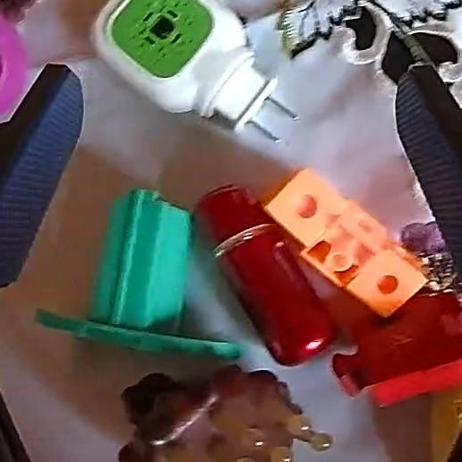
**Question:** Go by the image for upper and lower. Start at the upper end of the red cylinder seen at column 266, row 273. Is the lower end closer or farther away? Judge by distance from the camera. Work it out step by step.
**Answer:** Ends: lower column 317, row 356; upper column 218, row 188
Axis, upper to lower (right, down, forward): (0.44, 0.86, -0.24)
Result: closer

